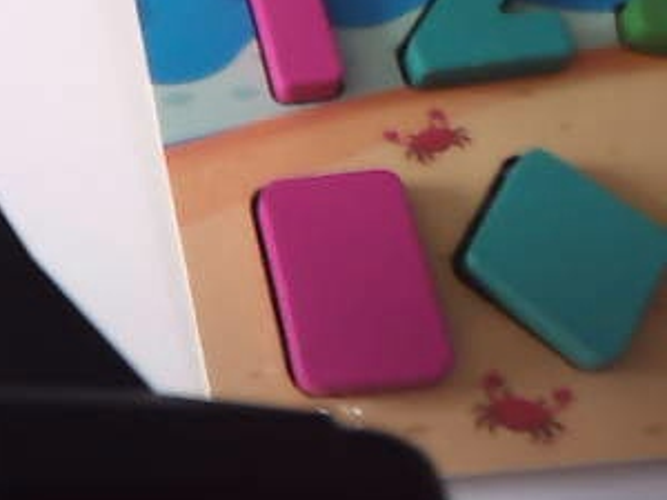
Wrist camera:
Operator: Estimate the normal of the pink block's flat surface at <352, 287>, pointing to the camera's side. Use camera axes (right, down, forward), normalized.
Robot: x=0.12, y=-0.27, z=-0.95
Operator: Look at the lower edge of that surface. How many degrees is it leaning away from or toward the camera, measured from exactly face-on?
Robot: 14° toward
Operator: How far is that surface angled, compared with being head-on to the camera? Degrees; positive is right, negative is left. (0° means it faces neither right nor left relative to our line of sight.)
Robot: 8
